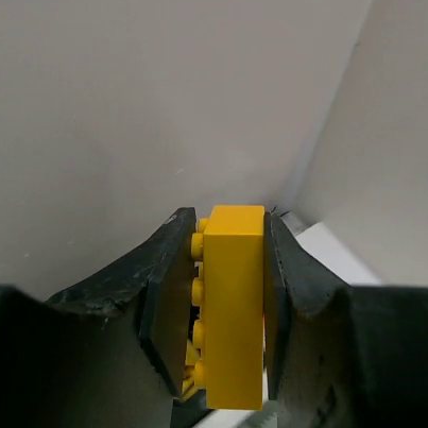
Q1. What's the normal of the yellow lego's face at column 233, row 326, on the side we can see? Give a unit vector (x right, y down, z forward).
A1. (-0.16, 0.18, -0.97)

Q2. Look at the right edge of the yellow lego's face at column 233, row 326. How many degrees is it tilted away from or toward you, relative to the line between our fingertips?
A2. Toward by 4°.

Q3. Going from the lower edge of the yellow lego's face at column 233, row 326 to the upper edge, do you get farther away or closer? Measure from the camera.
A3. Closer.

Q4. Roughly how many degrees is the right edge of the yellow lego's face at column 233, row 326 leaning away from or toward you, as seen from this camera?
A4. Toward by 7°.

